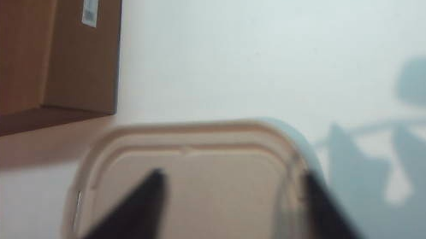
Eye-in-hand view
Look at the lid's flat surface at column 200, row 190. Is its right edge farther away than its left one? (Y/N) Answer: N
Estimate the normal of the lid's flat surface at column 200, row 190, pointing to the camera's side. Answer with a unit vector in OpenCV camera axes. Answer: x=-0.59, y=-0.06, z=-0.80
